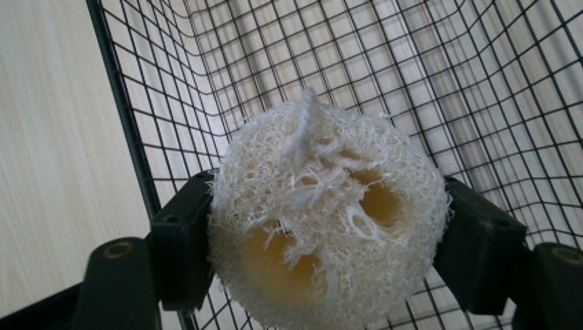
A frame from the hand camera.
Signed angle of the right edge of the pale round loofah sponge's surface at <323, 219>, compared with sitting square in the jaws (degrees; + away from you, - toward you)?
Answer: -3
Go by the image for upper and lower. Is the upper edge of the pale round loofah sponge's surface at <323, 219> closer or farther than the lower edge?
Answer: Closer.
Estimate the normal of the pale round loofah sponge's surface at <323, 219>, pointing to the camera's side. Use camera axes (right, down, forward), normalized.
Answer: [-0.04, 0.17, -0.98]
